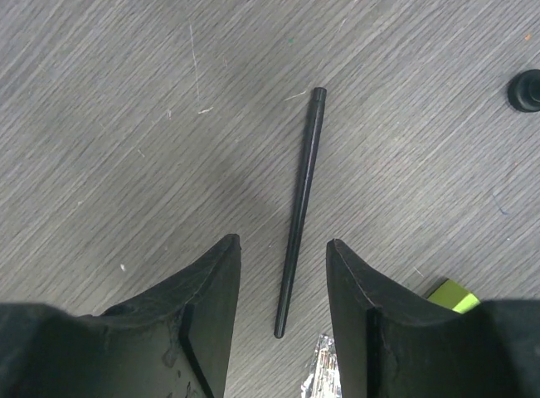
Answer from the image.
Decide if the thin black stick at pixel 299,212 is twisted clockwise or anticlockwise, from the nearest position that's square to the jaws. Clockwise.
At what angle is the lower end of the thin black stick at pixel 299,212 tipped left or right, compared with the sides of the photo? 10 degrees left.
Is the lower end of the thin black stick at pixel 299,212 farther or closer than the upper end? Farther.
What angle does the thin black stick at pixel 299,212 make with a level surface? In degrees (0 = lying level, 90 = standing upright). 0 degrees.
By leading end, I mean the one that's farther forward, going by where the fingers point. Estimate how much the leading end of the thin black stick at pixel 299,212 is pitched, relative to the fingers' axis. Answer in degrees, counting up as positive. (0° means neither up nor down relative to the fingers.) 46
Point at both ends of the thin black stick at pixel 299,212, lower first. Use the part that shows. 278,338 and 320,87
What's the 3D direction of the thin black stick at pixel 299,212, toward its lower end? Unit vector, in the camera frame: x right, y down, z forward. [-0.16, 0.98, 0.11]
